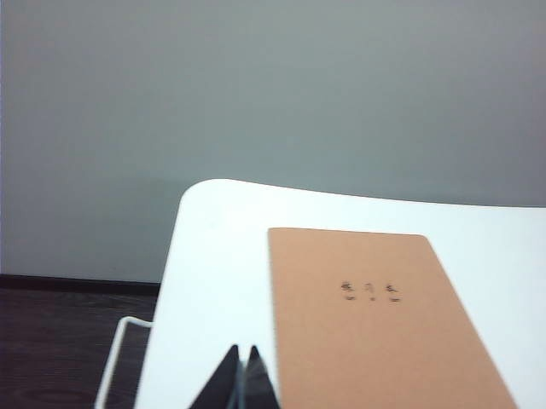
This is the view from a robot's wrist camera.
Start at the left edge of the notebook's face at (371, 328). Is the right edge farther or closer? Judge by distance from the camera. Farther
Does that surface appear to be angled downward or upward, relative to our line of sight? Upward
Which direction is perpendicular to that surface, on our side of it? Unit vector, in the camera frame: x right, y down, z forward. [0.10, -0.79, -0.61]
